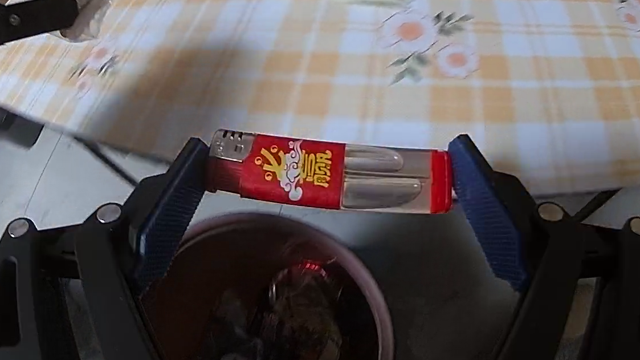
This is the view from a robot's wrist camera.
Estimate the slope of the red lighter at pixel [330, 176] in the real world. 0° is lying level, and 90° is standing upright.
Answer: 13 degrees
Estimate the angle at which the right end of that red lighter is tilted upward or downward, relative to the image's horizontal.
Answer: Downward by 7 degrees
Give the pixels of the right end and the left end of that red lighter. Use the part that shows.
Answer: [453, 185] and [208, 156]
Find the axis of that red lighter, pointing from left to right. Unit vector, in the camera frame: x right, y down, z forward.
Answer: (0.99, 0.13, -0.02)
